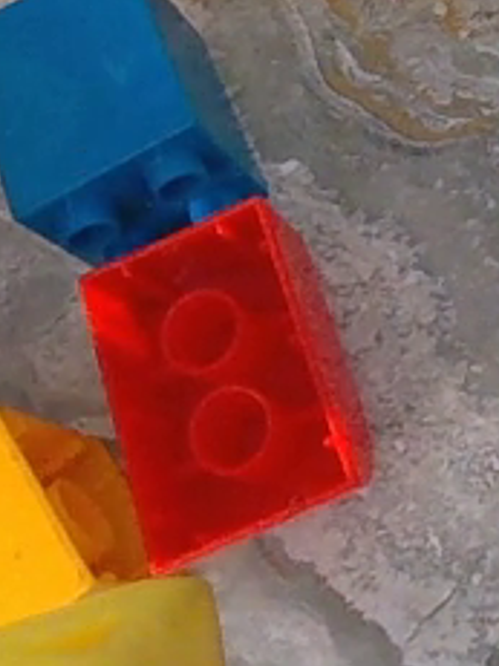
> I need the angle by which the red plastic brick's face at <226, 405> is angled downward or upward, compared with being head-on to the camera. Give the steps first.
Normal (right, down, forward): (-0.34, -0.30, -0.89)
Result: Up by 15 deg
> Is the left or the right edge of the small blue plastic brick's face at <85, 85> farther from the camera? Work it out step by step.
Normal (right, down, forward): (-0.38, -0.25, -0.89)
Result: Left
